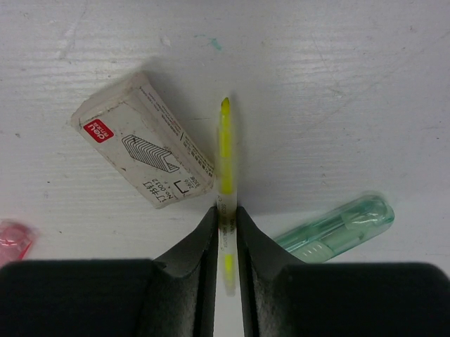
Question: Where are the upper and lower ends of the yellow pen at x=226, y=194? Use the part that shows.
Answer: x=224, y=97 and x=229, y=295

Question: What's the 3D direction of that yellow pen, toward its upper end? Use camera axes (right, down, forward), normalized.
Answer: [-0.02, -0.83, -0.56]

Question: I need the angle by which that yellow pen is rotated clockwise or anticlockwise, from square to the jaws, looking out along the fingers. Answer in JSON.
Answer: {"direction": "anticlockwise", "degrees": 1}

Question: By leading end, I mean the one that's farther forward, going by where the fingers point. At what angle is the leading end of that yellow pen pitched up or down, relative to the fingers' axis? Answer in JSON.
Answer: {"direction": "up", "degrees": 75}

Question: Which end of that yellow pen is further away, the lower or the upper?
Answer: Lower.

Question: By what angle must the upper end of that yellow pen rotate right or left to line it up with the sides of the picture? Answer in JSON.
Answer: {"turn": "right", "degrees": 1}

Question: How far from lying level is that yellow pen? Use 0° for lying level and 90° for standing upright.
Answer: 4°.

